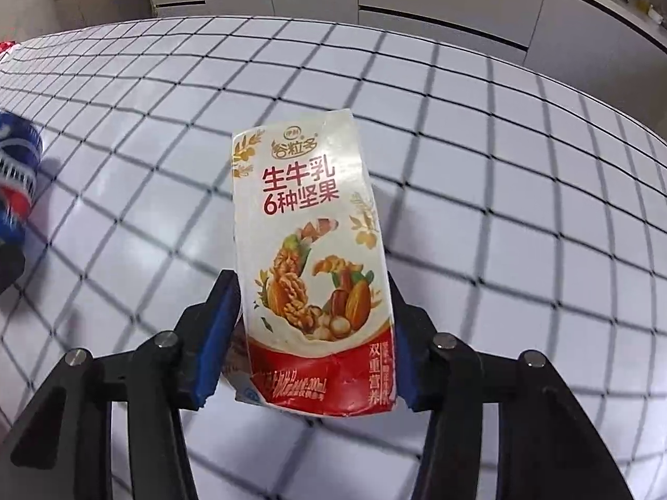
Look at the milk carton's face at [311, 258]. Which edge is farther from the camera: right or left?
left
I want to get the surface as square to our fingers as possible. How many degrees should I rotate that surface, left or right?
turn it right by 12 degrees
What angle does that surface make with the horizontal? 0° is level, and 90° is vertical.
13 degrees
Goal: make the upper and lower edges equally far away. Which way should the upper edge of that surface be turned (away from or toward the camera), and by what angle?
turn it toward the camera by 11 degrees
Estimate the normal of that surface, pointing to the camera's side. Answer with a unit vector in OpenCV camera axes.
[-0.08, -0.21, -0.98]
